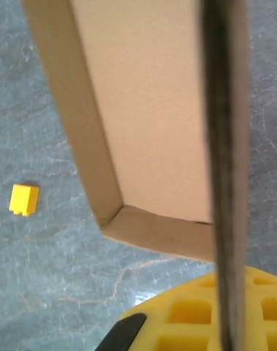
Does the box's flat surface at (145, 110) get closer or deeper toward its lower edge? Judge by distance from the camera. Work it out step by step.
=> Normal (right, down, forward): [-0.48, 0.55, -0.68]
Result: Deeper.
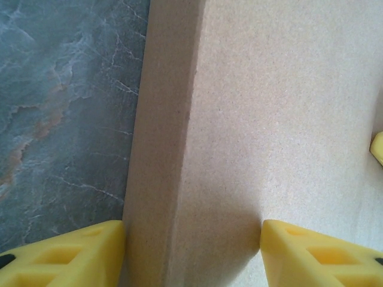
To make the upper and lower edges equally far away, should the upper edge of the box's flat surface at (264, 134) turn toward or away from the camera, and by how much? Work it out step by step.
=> Normal (right, down, forward): [0.60, 0.09, -0.80]
Result: Turn it 6 degrees away from the camera.
